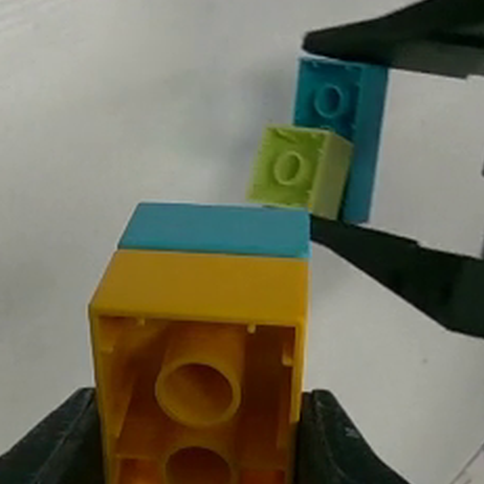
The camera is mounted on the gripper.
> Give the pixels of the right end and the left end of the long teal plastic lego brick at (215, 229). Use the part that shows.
(310, 233) and (120, 225)
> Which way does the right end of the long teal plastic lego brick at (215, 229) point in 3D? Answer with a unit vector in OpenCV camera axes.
x=1.00, y=0.04, z=-0.07
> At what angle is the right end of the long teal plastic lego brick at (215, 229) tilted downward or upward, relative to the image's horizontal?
2 deg down.
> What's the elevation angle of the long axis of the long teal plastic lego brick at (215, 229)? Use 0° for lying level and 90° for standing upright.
46 deg.
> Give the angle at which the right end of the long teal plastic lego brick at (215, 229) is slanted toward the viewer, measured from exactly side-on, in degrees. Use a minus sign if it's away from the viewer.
6
